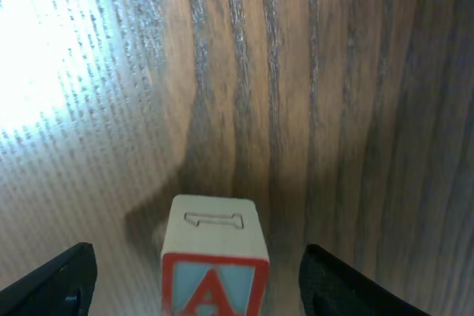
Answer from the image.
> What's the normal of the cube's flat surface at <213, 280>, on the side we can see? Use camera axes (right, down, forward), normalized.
[0.11, 0.37, -0.92]
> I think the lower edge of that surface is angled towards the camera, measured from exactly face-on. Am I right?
No.
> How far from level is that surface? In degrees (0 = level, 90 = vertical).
2°.
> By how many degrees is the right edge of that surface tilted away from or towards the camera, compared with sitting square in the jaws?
Towards the camera by 1°.
